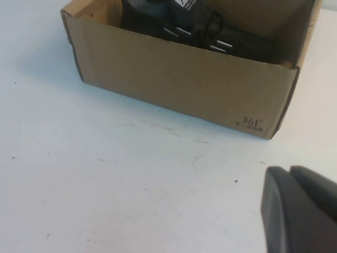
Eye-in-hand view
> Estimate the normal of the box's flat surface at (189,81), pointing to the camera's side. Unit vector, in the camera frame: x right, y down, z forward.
[-0.42, 0.73, -0.54]
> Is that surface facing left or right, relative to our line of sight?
left
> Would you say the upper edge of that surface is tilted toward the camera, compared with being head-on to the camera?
yes
